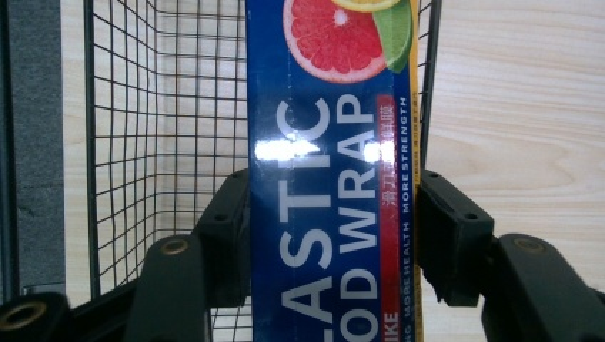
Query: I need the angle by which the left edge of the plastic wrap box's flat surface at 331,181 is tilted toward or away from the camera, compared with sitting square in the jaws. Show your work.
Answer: Normal (right, down, forward): [0.03, -0.03, -1.00]
Line between the fingertips: [1.00, 0.00, 0.00]
Result: 2° toward
